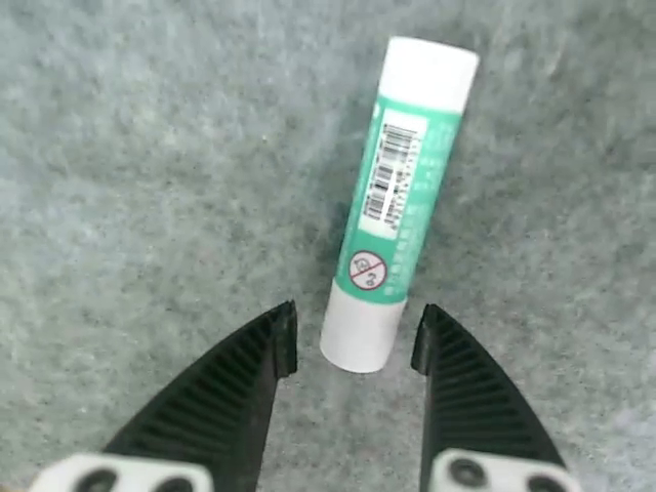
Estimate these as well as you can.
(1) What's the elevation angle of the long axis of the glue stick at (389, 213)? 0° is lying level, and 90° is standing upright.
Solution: 2 degrees
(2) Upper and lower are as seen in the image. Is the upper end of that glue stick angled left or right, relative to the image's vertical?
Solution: right
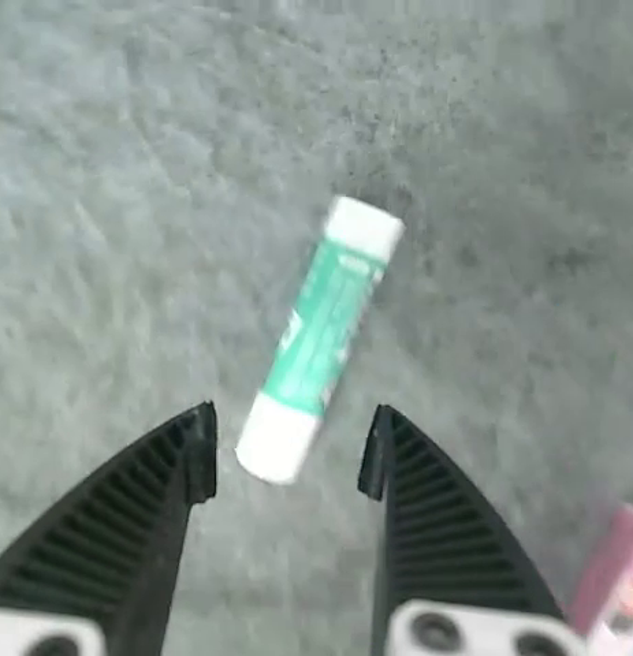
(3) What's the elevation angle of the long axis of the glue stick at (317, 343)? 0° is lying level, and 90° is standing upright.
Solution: 1 degree
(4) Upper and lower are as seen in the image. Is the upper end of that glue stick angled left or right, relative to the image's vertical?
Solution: right
